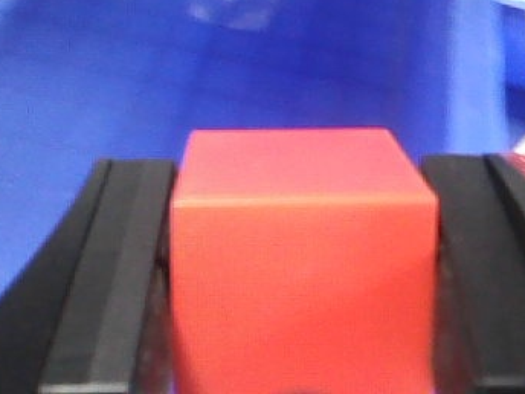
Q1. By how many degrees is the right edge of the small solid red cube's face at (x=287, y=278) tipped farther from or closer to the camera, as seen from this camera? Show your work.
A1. Normal (right, down, forward): (0.02, 0.53, -0.85)
Result: 4 deg farther.

